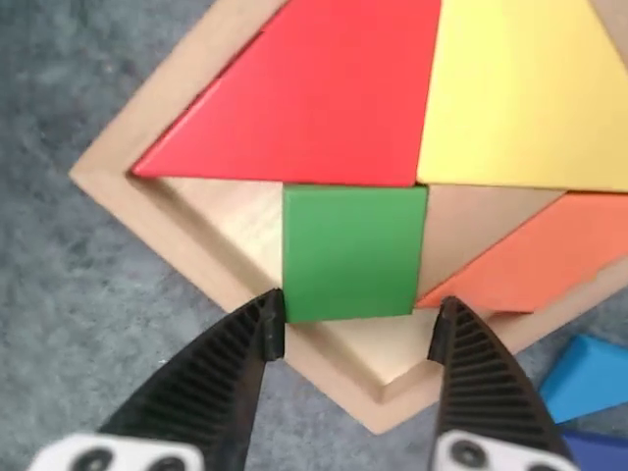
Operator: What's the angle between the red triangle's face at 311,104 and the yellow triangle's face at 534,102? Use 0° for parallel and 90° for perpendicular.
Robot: 1°.
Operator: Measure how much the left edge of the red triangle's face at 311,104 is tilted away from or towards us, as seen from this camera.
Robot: 0°.
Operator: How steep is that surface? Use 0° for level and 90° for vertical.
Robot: 1°.
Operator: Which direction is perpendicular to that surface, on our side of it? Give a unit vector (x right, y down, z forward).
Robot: x=0.00, y=0.41, z=-0.91
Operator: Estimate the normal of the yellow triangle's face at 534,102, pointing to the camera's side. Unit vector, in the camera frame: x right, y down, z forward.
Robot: x=-0.02, y=0.40, z=-0.91
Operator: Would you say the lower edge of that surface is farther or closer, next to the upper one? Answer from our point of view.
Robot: Farther.
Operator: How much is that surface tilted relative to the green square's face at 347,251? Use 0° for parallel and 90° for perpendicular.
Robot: 4°.
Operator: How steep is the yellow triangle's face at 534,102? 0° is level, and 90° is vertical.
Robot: 0°.
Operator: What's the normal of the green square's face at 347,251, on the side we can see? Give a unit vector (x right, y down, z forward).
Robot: x=0.04, y=0.42, z=-0.91
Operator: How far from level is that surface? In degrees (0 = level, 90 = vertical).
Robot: 4°.
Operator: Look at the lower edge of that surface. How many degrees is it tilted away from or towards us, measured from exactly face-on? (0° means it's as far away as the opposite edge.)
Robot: Away by 27°.
